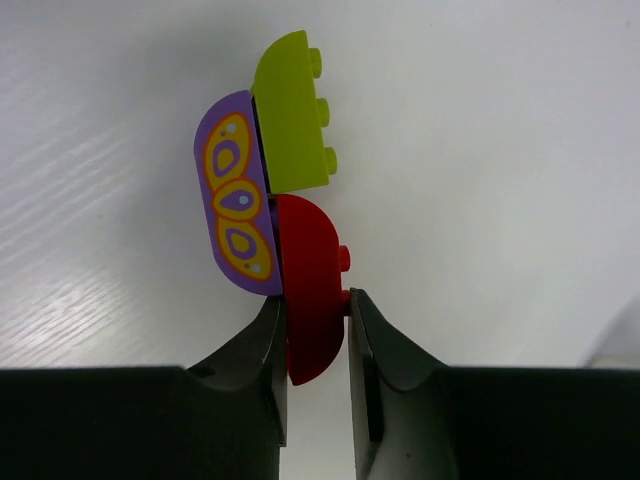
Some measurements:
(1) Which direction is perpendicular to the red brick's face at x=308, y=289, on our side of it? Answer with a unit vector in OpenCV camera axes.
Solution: (0.21, 0.16, -0.97)
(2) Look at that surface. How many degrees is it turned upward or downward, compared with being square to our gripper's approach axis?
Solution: 39 degrees upward.
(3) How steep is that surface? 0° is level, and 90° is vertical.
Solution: 7 degrees.
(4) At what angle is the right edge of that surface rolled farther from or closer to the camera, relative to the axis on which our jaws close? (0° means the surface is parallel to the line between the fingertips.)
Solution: 13 degrees farther from the camera.
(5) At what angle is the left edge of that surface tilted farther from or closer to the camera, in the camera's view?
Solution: 11 degrees closer to the camera.
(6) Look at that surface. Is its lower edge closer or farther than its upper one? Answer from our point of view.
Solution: Farther.
